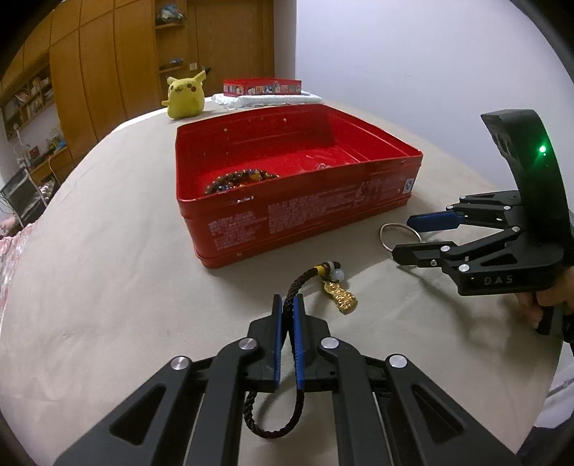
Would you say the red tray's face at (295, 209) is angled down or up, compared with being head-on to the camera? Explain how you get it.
Normal (right, down, forward): (0.42, 0.61, -0.67)
Result: Down
